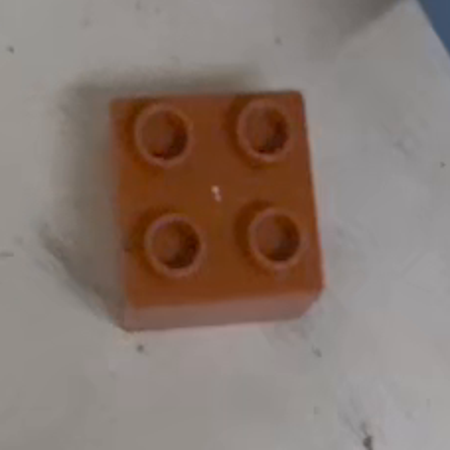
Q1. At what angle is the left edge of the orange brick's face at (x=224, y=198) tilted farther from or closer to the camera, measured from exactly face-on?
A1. closer to the camera by 6 deg

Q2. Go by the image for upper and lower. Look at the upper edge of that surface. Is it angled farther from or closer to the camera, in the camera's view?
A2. farther from the camera

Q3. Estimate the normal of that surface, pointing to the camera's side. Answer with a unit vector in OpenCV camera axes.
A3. (0.11, -0.24, -0.96)

